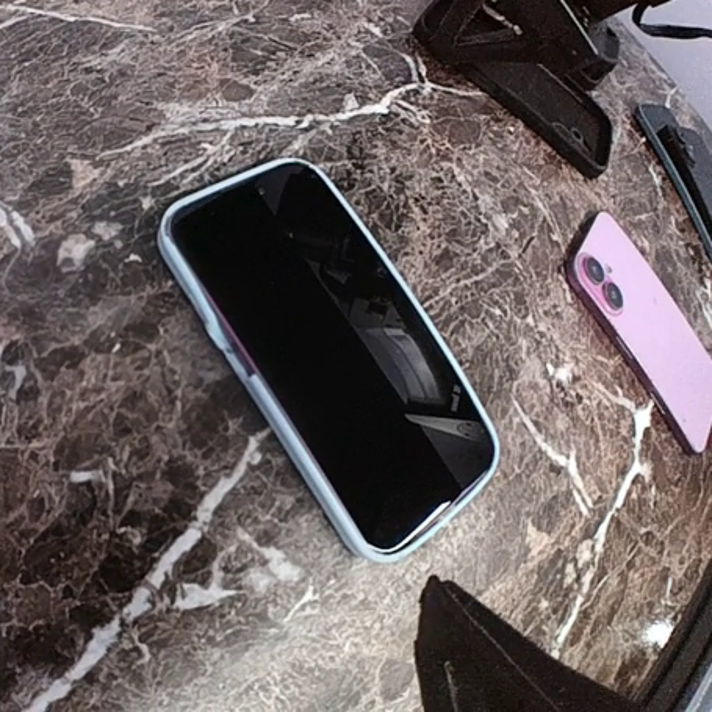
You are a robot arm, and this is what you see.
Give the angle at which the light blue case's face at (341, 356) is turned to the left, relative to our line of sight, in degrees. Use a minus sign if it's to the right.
-24

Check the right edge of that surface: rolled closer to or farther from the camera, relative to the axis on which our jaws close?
Farther

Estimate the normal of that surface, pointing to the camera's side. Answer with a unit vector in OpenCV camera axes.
x=0.42, y=-0.28, z=-0.86

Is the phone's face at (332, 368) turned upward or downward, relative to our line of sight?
Up

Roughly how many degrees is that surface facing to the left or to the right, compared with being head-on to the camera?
23 degrees right

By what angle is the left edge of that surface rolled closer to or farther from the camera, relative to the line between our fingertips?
10 degrees closer

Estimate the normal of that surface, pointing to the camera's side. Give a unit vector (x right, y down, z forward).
x=0.42, y=-0.28, z=-0.86

